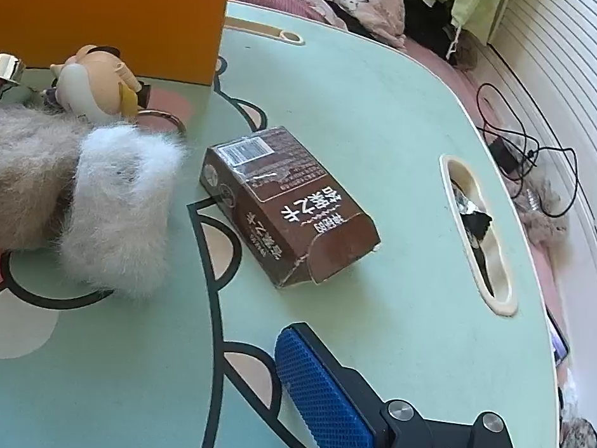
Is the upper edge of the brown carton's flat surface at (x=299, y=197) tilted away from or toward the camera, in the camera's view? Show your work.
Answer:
Normal (right, down, forward): [0.34, -0.59, -0.73]
Result: away
